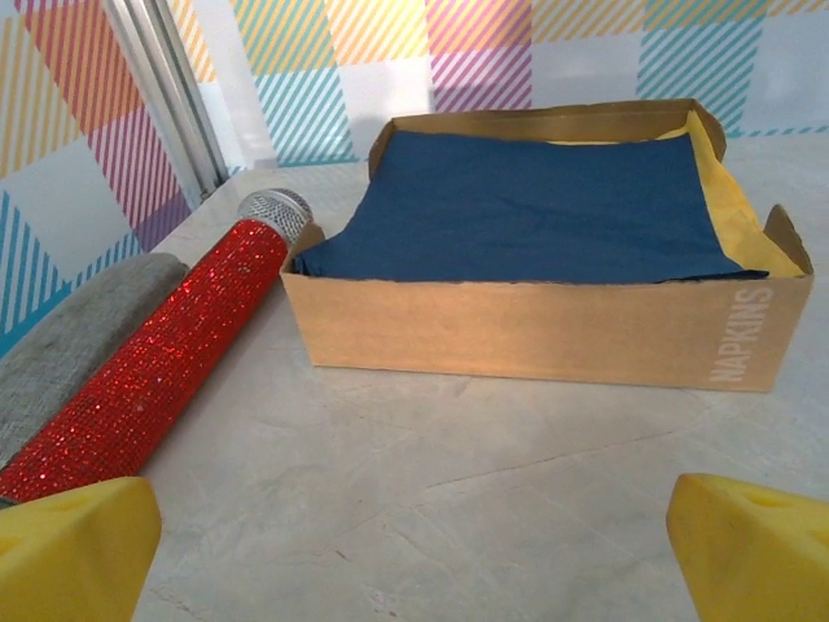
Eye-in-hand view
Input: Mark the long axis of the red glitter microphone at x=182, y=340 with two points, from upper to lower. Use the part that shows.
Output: x=302, y=199 and x=34, y=515
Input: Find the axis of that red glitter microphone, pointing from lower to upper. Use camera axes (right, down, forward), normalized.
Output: (0.26, -0.64, 0.72)
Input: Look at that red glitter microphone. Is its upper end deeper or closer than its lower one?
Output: Deeper.
